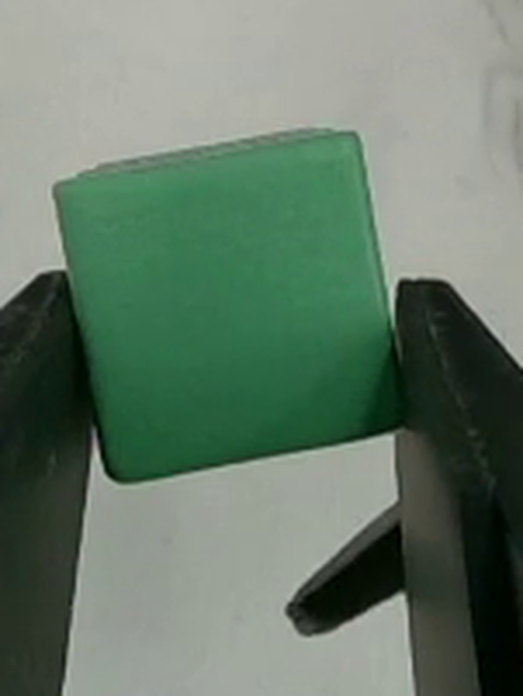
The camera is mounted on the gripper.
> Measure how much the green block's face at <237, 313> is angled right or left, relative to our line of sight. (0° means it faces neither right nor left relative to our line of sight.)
1° left
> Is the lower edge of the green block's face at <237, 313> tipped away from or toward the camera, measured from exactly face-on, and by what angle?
6° away from the camera
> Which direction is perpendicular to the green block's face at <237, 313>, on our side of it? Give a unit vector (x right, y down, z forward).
[0.00, 0.13, -0.99]
